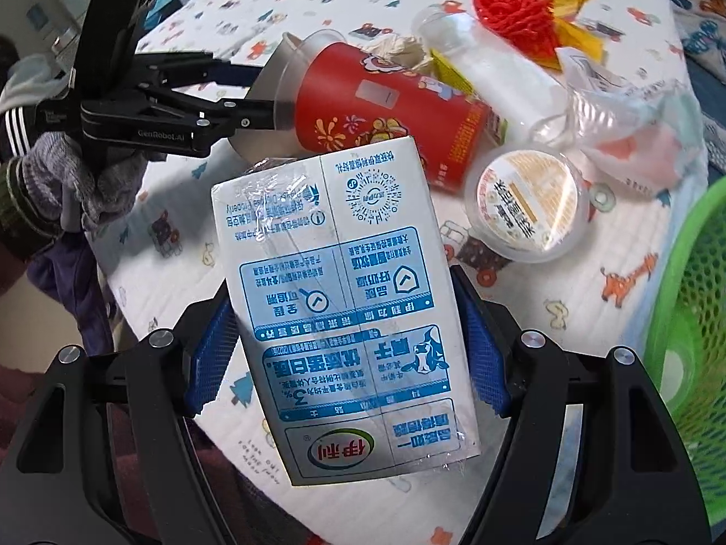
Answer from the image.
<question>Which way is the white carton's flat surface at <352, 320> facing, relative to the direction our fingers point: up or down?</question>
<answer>Up</answer>
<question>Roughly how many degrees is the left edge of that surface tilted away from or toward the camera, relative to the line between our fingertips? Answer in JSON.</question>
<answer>{"direction": "away", "degrees": 4}</answer>
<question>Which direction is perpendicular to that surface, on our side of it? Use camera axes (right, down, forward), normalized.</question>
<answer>(-0.03, 0.01, -1.00)</answer>
